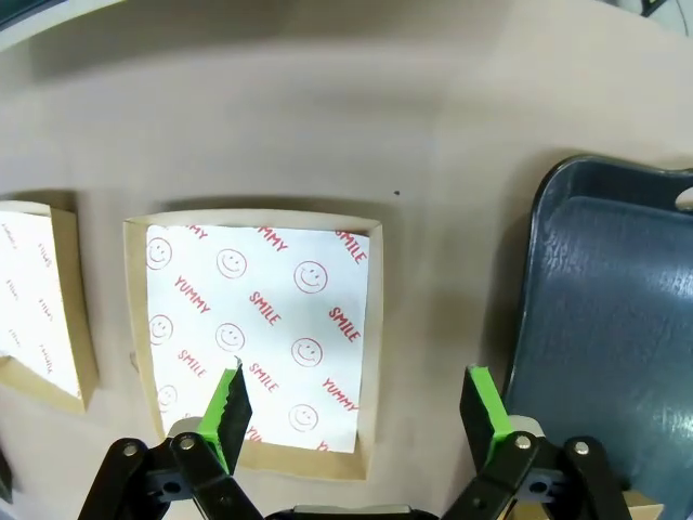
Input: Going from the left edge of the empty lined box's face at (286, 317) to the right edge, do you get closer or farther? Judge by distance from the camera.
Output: closer
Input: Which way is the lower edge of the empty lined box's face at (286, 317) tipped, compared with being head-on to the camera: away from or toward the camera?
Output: away
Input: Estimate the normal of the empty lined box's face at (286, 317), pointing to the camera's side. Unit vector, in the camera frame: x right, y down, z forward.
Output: x=-0.10, y=0.19, z=-0.98
